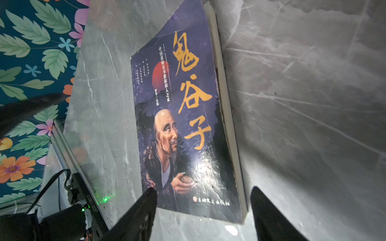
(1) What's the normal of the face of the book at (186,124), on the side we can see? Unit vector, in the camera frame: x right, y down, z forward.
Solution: (-0.59, 0.02, -0.81)
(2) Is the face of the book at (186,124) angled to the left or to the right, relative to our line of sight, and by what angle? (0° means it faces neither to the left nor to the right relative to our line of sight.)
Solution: 39° left.
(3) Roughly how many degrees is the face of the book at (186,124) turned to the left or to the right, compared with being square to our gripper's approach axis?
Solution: 36° left.
